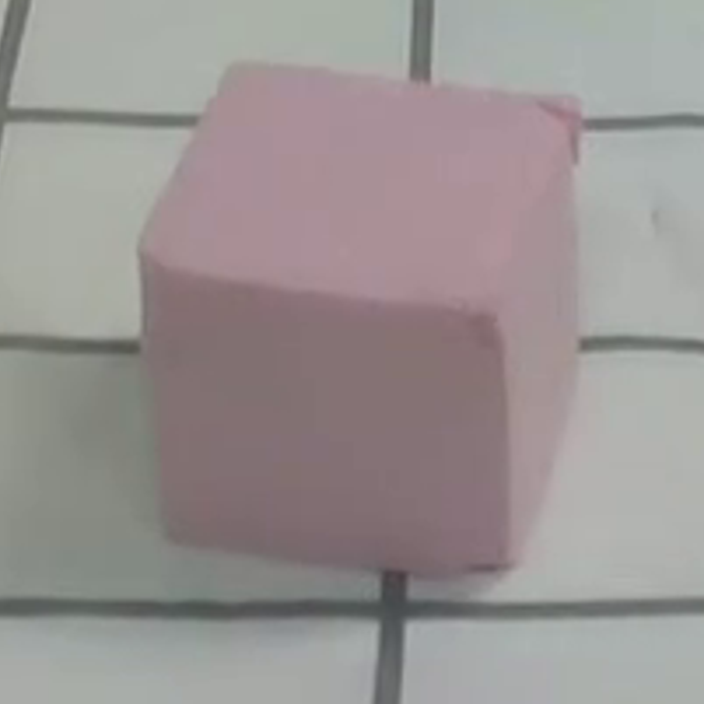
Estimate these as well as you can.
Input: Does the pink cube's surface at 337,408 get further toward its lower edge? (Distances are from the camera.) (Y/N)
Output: Y
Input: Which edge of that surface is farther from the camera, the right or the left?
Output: The left edge
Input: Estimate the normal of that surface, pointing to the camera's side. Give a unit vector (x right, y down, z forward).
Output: [-0.25, 0.61, -0.75]
